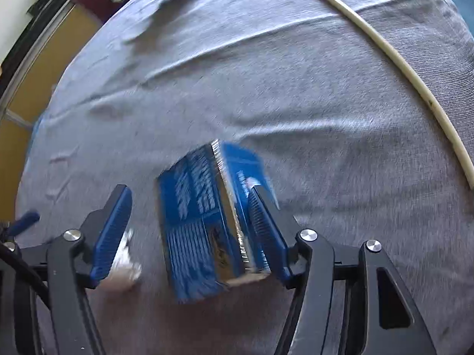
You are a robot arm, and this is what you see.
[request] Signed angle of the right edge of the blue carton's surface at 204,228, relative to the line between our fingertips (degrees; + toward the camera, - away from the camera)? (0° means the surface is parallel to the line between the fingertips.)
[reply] 43
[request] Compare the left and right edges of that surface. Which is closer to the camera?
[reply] The right edge
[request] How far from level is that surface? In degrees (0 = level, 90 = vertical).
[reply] 9 degrees
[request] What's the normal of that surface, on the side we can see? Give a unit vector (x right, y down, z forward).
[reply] [-0.53, -0.22, -0.82]
